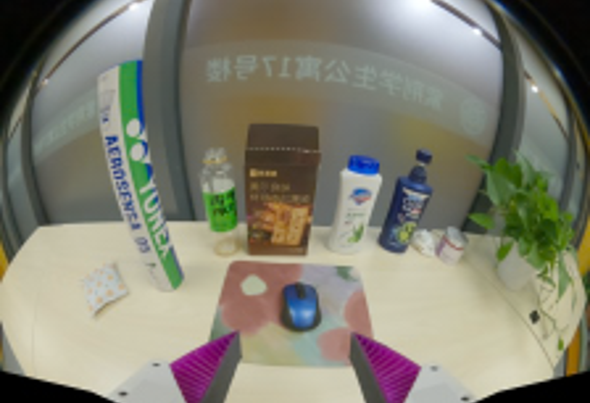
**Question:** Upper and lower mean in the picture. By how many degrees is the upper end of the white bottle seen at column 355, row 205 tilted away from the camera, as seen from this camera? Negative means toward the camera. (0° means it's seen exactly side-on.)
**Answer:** -27

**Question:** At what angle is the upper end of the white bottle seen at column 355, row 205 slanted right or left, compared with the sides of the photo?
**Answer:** Right by 14°

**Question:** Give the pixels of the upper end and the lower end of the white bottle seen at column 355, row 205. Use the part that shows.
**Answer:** column 366, row 156 and column 342, row 253

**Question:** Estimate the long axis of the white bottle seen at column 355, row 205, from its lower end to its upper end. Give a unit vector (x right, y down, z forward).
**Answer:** (0.08, -0.88, -0.46)

